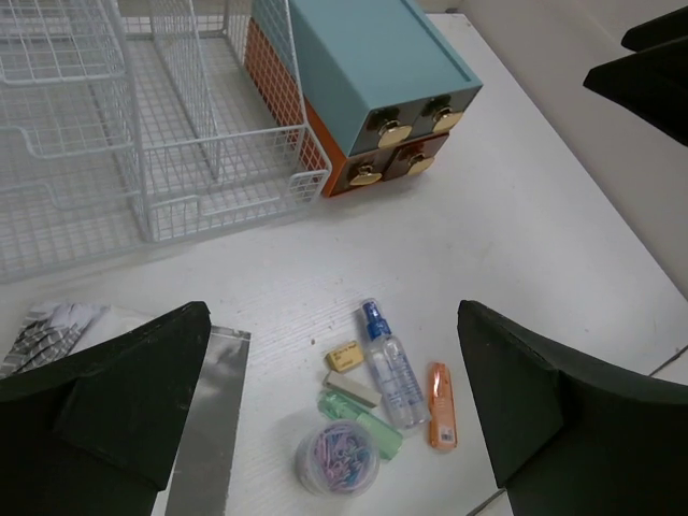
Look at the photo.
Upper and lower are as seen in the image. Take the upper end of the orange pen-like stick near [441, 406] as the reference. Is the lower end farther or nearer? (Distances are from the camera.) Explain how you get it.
Ends: lower [443, 452]; upper [438, 362]
Axis, upper to lower (right, down, forward): (-0.06, 0.84, -0.54)
Result: Nearer.
